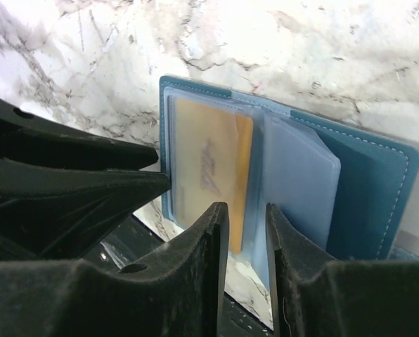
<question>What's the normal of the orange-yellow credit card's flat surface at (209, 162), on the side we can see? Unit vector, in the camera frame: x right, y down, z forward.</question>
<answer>[-0.71, 0.27, -0.66]</answer>
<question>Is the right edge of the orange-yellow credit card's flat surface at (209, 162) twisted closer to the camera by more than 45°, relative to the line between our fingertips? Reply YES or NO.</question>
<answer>NO</answer>
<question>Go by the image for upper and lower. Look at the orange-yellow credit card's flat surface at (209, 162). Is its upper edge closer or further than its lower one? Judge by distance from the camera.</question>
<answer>closer</answer>
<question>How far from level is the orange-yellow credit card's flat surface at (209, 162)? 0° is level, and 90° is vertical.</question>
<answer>2°</answer>
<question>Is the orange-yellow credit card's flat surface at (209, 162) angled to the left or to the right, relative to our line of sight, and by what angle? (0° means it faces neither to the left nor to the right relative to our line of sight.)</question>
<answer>47° to the left</answer>
